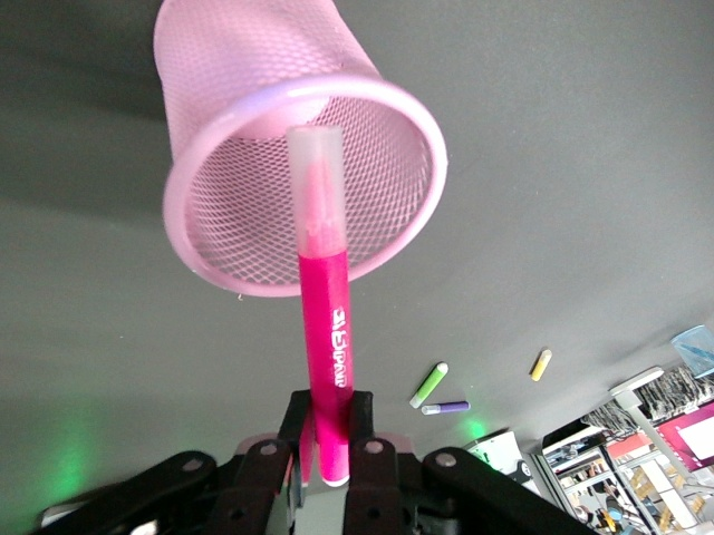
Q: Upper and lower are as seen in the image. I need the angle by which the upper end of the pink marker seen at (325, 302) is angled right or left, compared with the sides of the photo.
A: left by 3 degrees
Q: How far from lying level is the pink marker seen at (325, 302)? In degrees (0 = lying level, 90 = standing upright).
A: 32 degrees
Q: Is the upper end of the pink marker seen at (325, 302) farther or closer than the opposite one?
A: closer
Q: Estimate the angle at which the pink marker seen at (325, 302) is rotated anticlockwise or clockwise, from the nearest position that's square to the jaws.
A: 0 degrees
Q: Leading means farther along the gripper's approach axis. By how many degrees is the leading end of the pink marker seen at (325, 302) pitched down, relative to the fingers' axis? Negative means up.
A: 73
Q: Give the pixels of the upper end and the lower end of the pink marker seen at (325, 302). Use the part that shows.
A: (315, 126) and (337, 485)
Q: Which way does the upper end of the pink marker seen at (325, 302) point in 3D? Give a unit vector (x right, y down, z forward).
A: [-0.03, -0.93, -0.36]
